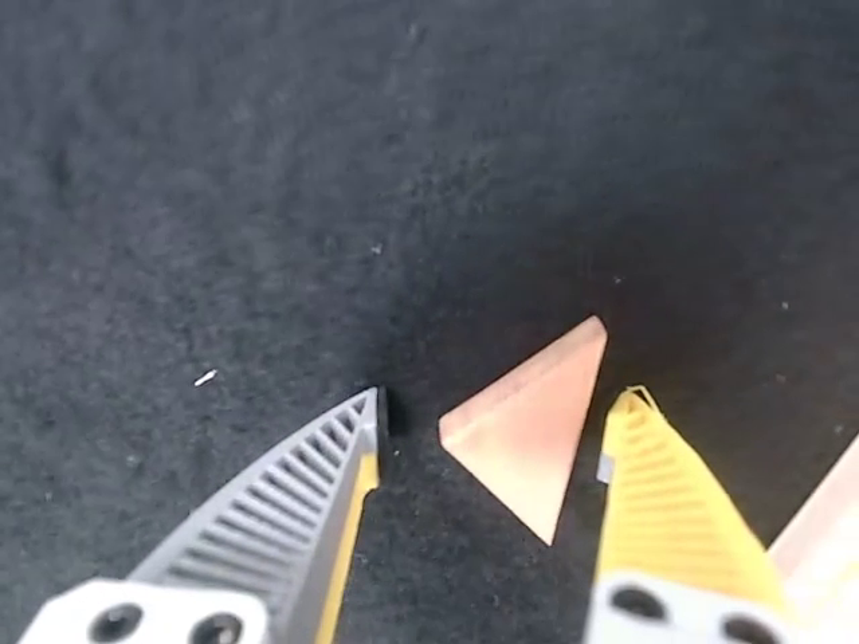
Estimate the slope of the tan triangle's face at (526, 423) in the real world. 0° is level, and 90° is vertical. 2°.
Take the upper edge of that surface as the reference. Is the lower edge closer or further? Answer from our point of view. Further.
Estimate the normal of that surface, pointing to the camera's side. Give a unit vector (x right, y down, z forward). (0.01, 0.45, -0.89)
